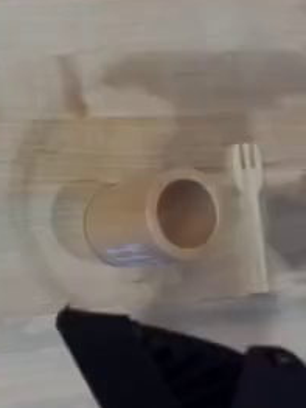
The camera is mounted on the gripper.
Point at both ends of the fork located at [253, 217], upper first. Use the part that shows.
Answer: [243, 143] and [262, 292]
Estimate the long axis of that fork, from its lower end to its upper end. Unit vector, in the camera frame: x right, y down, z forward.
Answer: x=-0.14, y=-0.99, z=0.06
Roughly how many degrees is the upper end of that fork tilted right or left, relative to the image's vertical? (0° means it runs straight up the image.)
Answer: 7° left.
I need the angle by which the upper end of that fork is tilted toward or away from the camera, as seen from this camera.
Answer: 1° away.
